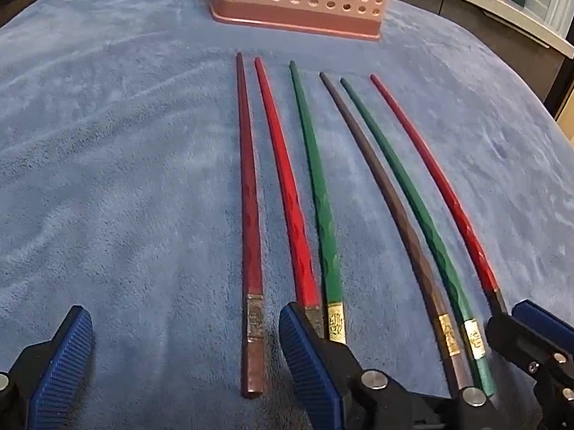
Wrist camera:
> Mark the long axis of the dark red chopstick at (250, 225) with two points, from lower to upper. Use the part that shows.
(252, 397) and (238, 52)
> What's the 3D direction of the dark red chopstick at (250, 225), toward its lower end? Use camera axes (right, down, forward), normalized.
(0.10, 0.78, -0.62)
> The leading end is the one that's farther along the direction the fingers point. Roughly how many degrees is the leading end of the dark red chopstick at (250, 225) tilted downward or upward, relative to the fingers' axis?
36 degrees upward
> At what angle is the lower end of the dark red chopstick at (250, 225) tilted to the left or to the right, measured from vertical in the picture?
2 degrees to the right
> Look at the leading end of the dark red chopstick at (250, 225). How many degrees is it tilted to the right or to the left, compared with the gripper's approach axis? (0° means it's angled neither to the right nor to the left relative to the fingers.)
6 degrees to the right
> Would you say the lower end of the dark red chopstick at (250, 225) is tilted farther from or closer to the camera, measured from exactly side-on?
Closer to the camera
